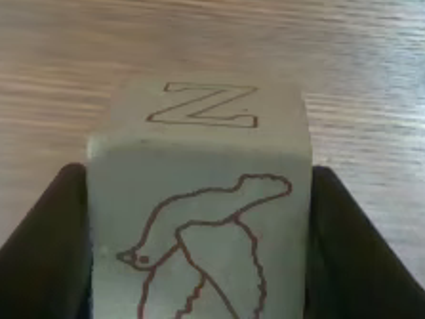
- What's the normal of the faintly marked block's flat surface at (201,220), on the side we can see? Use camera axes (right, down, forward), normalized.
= x=0.00, y=0.39, z=-0.92
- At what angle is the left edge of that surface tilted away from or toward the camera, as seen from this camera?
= away from the camera by 1°
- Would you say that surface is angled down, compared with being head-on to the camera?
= yes
